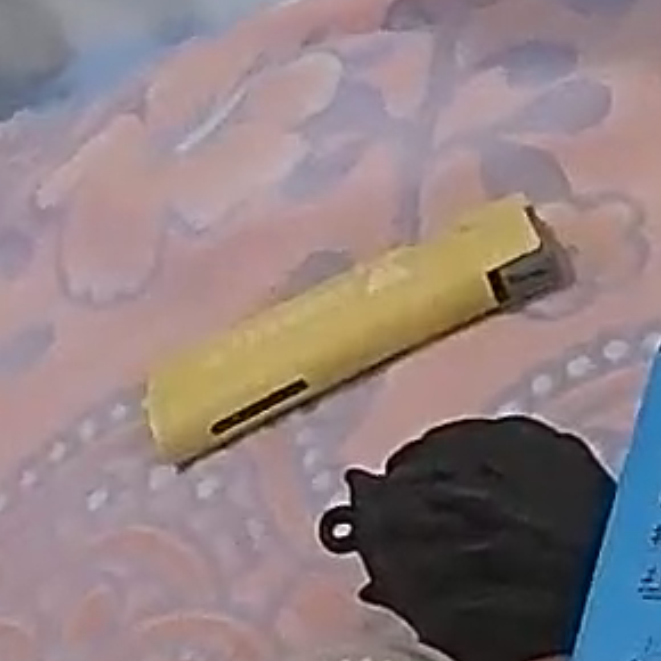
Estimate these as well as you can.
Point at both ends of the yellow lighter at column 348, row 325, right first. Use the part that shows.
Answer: column 555, row 228 and column 145, row 430
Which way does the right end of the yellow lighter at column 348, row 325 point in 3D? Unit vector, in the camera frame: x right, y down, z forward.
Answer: (0.90, -0.42, -0.09)
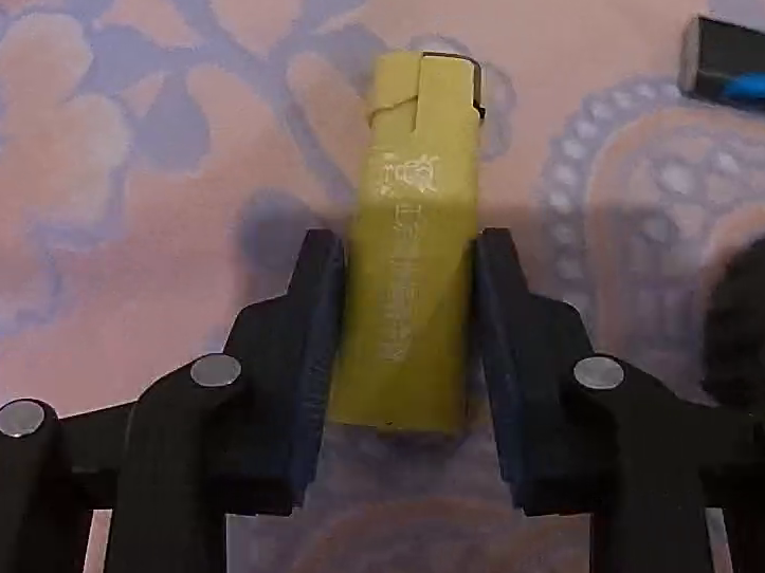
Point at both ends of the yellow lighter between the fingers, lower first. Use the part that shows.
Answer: column 386, row 434 and column 428, row 51
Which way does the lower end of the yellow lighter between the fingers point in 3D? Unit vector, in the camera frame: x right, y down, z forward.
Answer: (-0.12, 0.96, -0.25)
